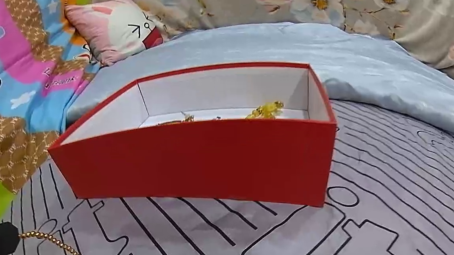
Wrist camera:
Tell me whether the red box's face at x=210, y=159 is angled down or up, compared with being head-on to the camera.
Down
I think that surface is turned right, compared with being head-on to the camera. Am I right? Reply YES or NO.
NO
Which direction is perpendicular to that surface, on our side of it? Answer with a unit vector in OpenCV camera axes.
[-0.19, 0.47, -0.86]
